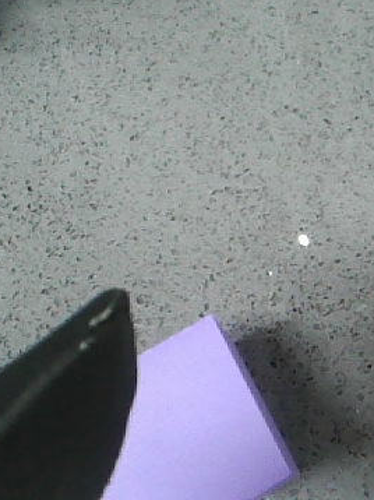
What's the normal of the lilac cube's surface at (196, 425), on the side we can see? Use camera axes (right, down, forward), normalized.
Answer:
x=-0.19, y=-0.28, z=-0.94
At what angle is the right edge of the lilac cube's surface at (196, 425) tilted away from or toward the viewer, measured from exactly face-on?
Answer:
toward by 10°
